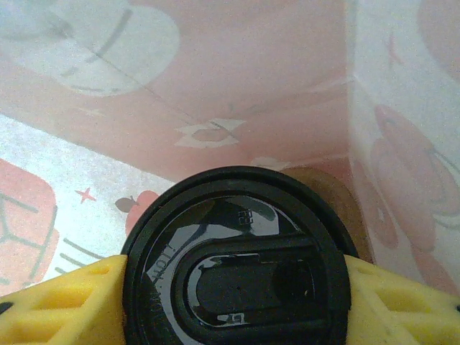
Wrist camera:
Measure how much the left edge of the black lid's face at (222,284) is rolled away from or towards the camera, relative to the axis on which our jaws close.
7° away
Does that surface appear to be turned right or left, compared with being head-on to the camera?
left
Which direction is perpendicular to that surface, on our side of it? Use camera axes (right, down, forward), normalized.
[-0.13, -0.40, -0.91]
